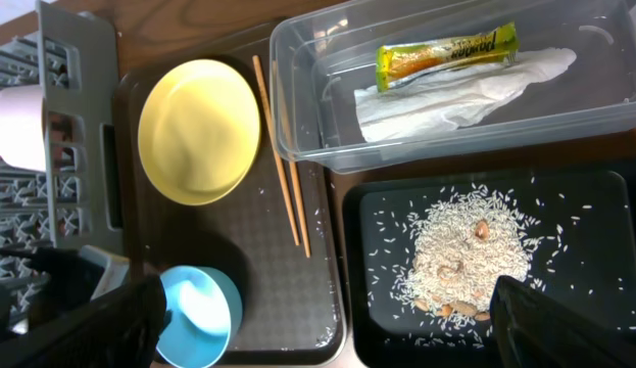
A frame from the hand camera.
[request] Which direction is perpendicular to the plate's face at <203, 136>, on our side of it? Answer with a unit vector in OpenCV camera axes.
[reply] x=-0.31, y=-0.02, z=-0.95
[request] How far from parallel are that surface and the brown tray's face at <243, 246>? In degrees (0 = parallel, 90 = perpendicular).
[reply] 1°.
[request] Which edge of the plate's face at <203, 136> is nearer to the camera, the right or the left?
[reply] Right.
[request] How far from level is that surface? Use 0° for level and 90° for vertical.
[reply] 1°.
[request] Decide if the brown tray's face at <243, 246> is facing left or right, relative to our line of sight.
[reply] Left.
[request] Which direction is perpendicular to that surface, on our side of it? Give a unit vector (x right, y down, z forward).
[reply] x=-0.32, y=-0.03, z=-0.95
